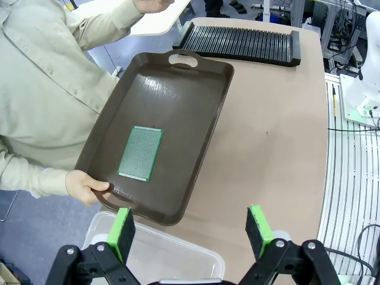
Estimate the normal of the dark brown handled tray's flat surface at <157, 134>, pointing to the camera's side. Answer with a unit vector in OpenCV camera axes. (-0.21, -0.37, -0.90)
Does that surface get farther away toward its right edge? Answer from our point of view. No.
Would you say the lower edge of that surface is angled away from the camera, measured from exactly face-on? No.
